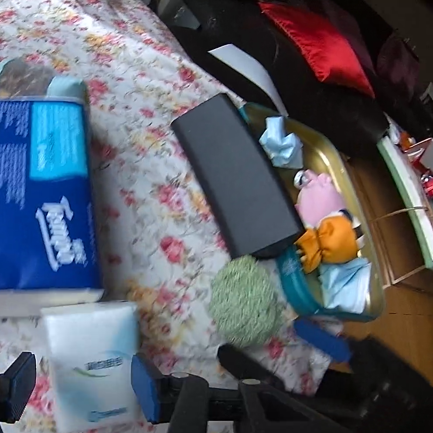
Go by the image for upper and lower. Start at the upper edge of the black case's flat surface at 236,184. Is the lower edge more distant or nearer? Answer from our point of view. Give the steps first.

Normal (right, down, forward): [-0.30, -0.25, -0.92]
Result: nearer

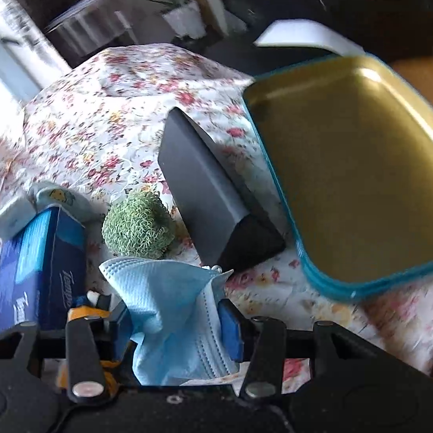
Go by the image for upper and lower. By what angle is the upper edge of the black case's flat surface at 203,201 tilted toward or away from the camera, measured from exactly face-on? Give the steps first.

Normal (right, down, forward): [-0.88, 0.04, -0.47]
Result: toward by 3 deg

